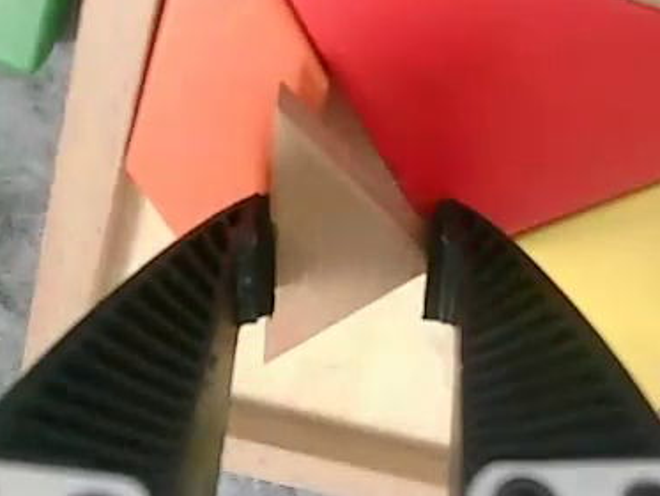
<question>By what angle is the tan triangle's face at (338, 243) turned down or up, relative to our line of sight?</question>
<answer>38 degrees down</answer>
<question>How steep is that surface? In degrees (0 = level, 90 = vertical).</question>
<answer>1 degree</answer>
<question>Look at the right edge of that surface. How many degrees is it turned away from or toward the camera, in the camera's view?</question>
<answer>4 degrees toward</answer>
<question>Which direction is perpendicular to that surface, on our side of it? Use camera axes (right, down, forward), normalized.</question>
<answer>[-0.07, 0.62, -0.78]</answer>
